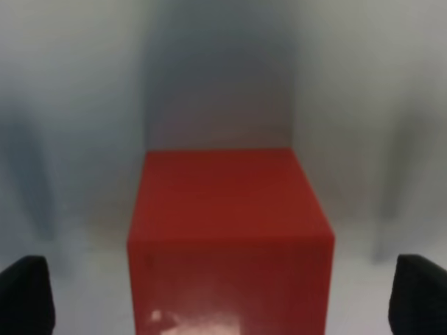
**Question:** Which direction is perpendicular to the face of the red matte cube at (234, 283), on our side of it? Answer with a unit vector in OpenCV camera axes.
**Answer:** [0.05, 0.43, -0.90]

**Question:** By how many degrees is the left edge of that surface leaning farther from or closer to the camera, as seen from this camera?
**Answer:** 5° closer to the camera

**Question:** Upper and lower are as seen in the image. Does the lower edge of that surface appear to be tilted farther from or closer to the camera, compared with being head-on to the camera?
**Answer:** Farther from the camera

